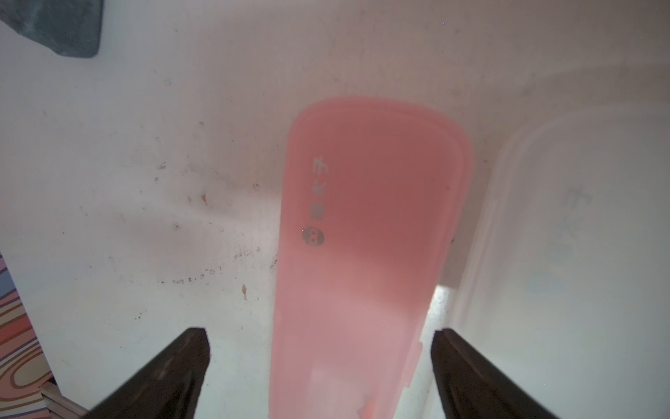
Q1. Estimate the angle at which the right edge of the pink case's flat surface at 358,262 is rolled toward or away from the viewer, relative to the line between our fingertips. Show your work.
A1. Normal (right, down, forward): x=-0.27, y=0.29, z=-0.92
Line between the fingertips: x=1.00, y=0.01, z=0.04
Result: 18° toward

